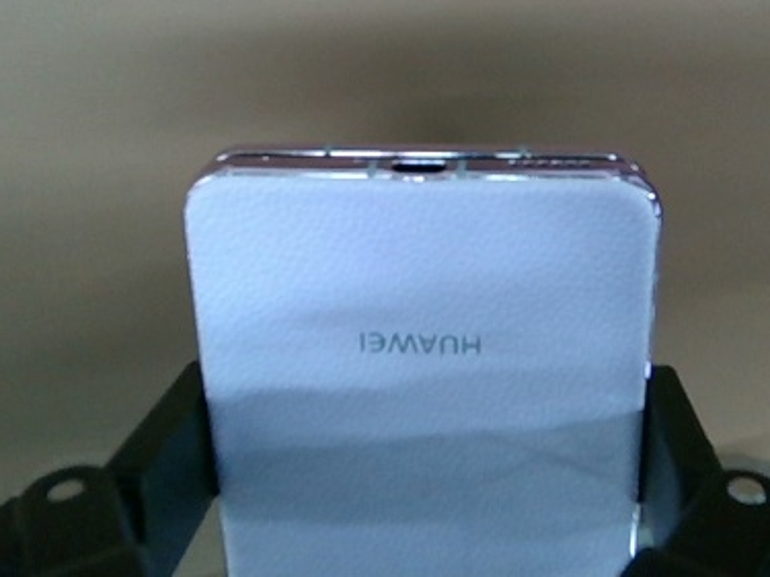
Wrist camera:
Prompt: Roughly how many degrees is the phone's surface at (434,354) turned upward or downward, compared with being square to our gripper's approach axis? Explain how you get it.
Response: Normal (right, down, forward): (-0.11, 0.48, -0.87)
Fingers: (0.12, -0.32, 0.94)
Result: Down by 10°

